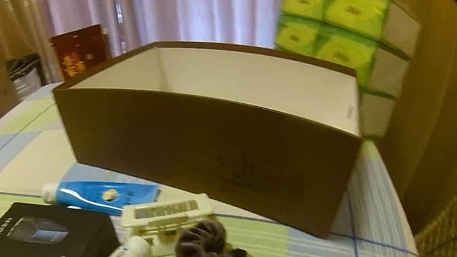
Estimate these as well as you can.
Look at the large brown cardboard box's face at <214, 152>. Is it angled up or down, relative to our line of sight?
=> Down
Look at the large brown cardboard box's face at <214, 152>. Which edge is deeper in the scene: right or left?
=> The left edge
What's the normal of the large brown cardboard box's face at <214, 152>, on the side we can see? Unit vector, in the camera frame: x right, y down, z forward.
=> [-0.37, 0.45, -0.81]
